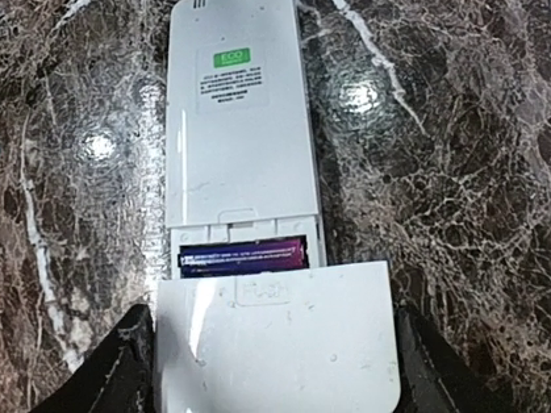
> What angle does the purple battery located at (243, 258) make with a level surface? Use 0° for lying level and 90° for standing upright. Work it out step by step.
Ends: right (307, 250); left (179, 264)
Axis, left to right (right, down, forward): (0.98, -0.13, -0.12)
Up: (-0.16, -0.22, -0.96)
Result: 1°
